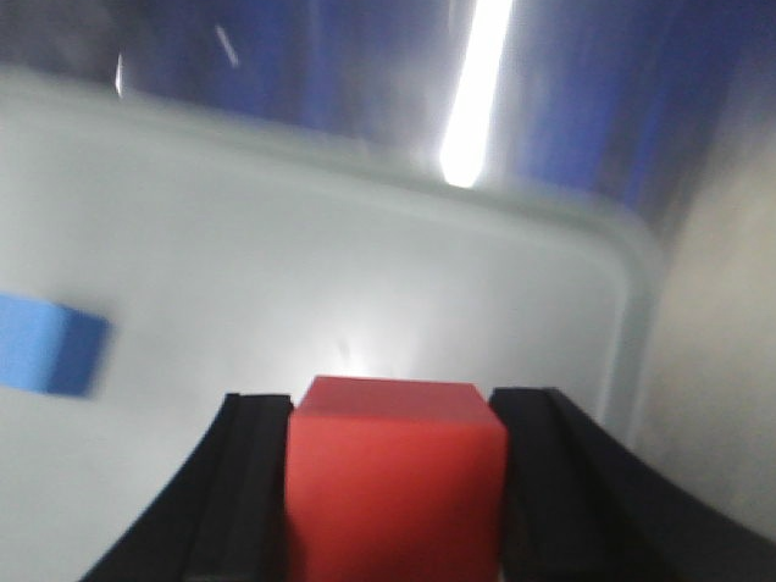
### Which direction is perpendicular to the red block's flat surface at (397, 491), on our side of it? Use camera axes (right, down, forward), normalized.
[0.08, 0.08, -0.99]

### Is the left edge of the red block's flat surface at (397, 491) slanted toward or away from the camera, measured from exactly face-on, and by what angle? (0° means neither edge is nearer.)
6 degrees toward

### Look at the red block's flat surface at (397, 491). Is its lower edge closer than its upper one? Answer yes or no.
no

